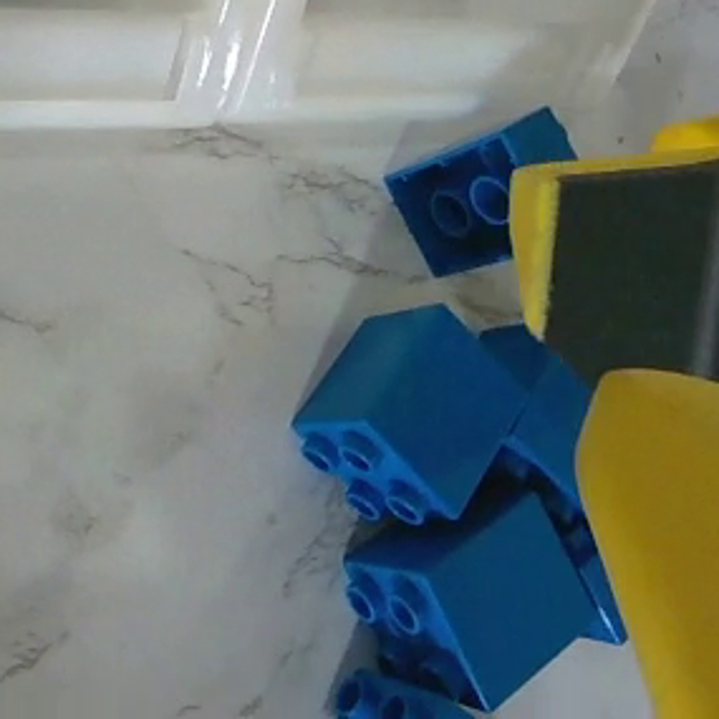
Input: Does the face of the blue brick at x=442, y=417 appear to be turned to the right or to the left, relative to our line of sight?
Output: Right.
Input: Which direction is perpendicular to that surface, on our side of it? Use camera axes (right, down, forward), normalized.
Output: (0.57, -0.12, -0.82)
